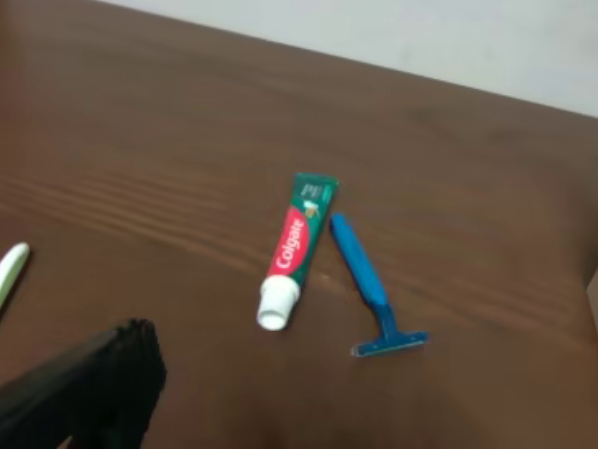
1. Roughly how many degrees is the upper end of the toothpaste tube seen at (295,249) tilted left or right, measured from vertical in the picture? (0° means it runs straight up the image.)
right by 18°
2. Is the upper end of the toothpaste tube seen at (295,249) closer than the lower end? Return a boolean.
false
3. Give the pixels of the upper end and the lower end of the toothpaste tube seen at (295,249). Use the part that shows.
(319,173) and (269,330)
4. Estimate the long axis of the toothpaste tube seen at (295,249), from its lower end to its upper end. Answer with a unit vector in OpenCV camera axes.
x=0.19, y=-0.60, z=0.77
